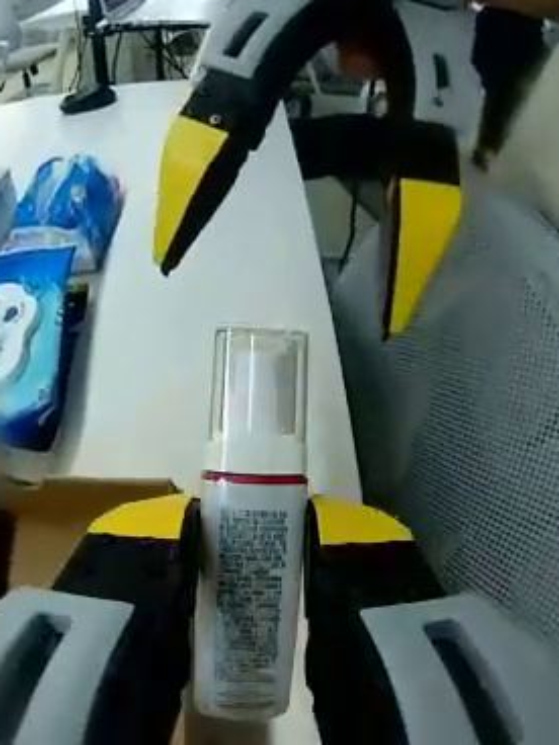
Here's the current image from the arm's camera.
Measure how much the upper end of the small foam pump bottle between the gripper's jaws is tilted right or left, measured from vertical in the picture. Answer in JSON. {"direction": "right", "degrees": 3}
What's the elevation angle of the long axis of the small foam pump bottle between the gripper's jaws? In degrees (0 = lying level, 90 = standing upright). 19 degrees.
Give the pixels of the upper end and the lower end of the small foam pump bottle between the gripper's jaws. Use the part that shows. <263, 329> and <240, 720>
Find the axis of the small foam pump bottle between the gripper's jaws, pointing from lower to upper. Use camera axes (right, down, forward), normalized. (0.03, -0.97, 0.24)
